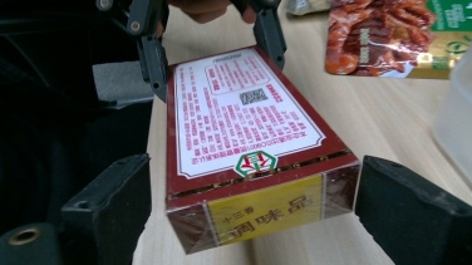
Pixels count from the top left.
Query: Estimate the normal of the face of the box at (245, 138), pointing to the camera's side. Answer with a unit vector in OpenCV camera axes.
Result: [-0.13, -0.76, -0.64]
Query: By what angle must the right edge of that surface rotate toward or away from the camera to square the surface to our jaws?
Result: turn it away from the camera by 9°
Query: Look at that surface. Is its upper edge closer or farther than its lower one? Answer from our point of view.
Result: farther
